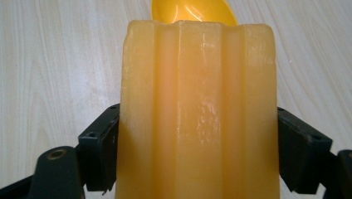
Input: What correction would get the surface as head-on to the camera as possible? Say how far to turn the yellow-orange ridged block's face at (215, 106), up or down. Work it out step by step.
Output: Normal (right, down, forward): [0.00, -0.09, -1.00]
Result: turn it 3 degrees down
